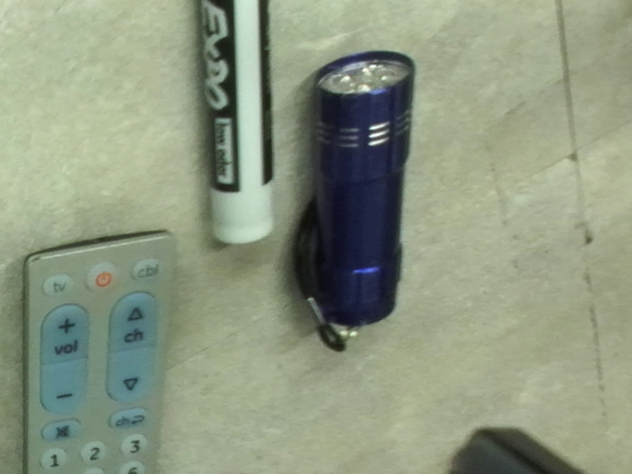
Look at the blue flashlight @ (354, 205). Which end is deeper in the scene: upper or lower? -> Lower
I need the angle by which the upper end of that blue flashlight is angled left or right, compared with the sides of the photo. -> Right by 2 degrees
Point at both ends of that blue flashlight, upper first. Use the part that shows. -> (358, 53) and (350, 349)
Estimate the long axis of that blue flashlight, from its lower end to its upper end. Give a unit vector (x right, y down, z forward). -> [-0.04, -0.84, -0.54]
